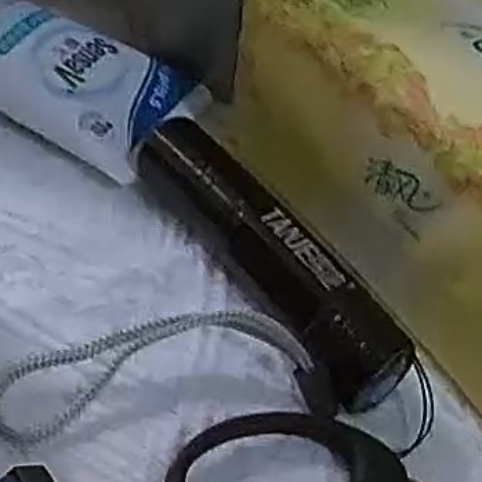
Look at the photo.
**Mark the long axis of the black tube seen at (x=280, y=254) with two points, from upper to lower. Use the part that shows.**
(x=154, y=132) and (x=396, y=383)

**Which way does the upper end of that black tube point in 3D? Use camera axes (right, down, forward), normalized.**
x=-0.61, y=-0.59, z=0.53

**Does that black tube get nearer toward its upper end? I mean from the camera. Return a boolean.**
false

